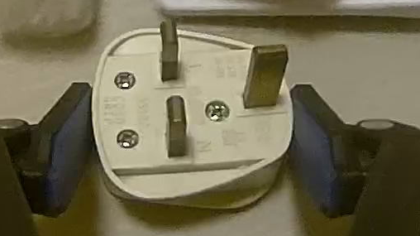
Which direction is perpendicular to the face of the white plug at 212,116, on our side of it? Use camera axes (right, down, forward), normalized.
[0.00, -0.33, -0.95]
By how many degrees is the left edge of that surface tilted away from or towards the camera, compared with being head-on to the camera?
0°
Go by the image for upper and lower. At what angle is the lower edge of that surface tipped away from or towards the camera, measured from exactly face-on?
19° towards the camera
